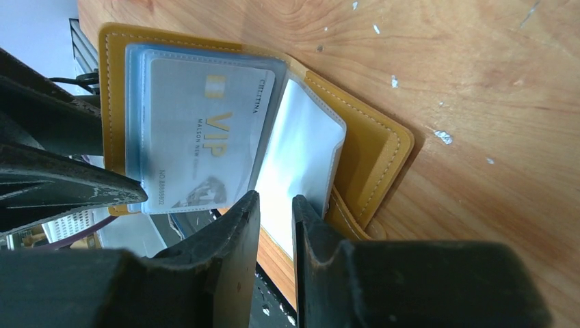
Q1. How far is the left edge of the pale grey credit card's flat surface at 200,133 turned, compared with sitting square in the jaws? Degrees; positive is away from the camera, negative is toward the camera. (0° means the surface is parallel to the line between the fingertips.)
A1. -22

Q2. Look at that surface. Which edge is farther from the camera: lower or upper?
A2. lower

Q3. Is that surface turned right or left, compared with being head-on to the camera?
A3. right

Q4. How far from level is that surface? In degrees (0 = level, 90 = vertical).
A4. 72°

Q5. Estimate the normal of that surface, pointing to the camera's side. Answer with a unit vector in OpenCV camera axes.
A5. [0.37, 0.60, -0.71]

